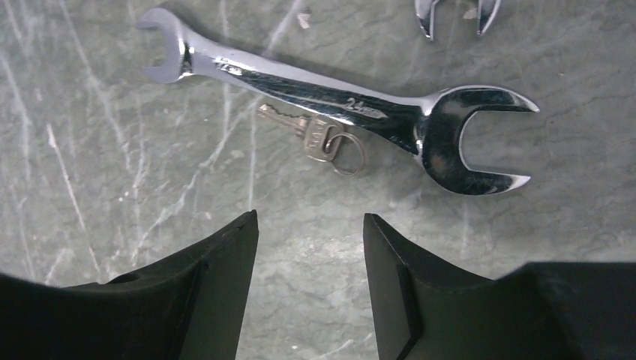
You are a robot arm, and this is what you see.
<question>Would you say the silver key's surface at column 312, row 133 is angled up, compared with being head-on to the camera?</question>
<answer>no</answer>
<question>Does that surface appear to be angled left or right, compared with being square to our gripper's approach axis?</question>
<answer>left</answer>
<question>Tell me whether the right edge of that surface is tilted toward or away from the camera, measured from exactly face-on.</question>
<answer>toward</answer>
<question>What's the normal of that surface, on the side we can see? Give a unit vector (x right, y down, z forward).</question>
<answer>x=-0.42, y=0.26, z=-0.87</answer>
